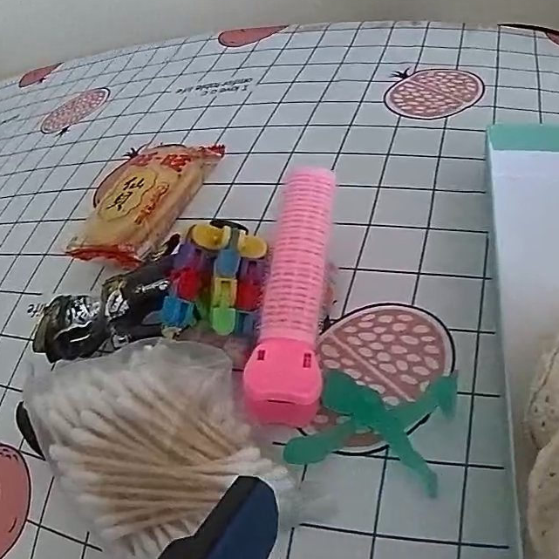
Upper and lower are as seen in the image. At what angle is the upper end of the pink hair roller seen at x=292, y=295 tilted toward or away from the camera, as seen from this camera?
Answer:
away by 32 deg
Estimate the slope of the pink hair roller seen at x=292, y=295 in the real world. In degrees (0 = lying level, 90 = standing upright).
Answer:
8 deg
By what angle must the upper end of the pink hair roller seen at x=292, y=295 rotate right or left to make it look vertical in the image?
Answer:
turn it left by 7 deg
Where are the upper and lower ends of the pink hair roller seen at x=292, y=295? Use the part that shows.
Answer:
x=312, y=167 and x=279, y=425
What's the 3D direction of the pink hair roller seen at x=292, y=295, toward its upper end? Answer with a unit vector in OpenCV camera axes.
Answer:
x=0.13, y=-0.84, z=0.52
